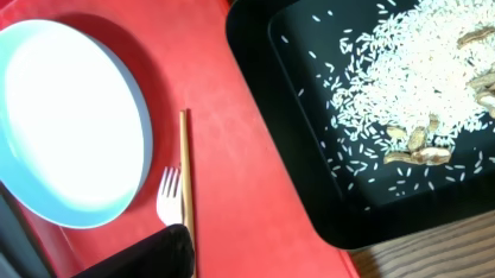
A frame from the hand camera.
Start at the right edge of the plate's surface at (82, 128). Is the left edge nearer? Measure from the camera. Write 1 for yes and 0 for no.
0

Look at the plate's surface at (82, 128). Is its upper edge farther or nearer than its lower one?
nearer

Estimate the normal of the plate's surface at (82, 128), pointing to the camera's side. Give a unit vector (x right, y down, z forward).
(-0.48, 0.31, -0.82)

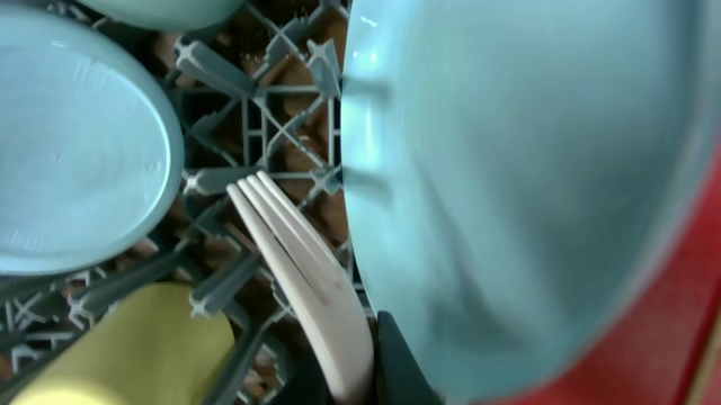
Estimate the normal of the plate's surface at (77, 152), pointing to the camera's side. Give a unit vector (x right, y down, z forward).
(0.70, 0.21, -0.68)

